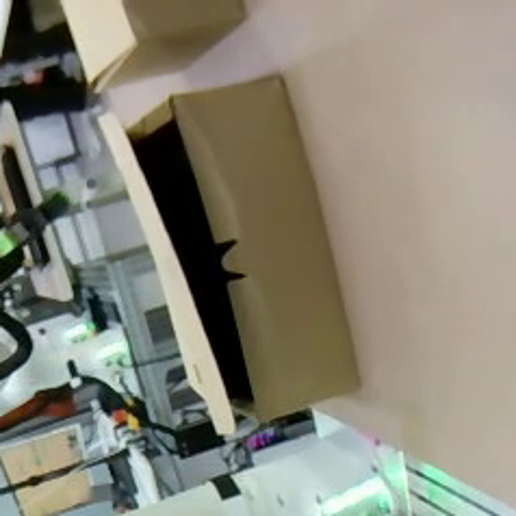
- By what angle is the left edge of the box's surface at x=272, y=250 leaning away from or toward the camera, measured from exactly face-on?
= toward by 22°
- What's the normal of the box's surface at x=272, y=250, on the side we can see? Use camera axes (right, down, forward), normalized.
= [0.36, 0.03, -0.93]
